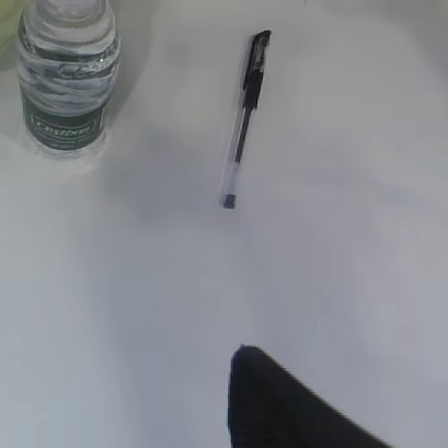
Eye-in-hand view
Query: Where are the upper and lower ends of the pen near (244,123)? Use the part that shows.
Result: (264,30) and (225,208)
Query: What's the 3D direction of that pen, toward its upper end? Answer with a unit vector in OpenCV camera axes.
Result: x=0.19, y=-0.95, z=0.26
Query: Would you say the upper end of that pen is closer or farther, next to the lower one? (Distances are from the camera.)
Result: farther
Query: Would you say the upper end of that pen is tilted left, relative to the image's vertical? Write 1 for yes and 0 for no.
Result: 0
